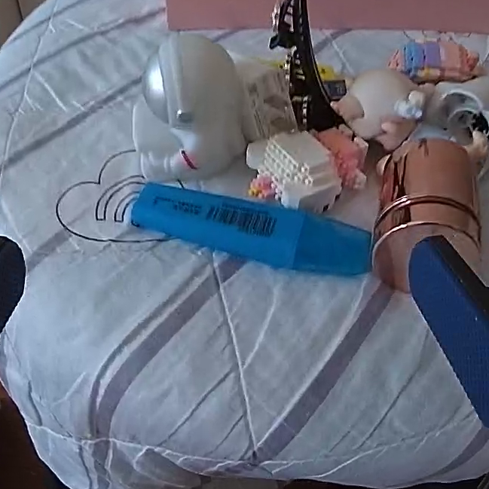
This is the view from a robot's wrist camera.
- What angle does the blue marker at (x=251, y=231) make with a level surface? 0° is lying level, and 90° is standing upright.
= 3 degrees
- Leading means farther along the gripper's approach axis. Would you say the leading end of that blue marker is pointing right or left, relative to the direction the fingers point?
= left
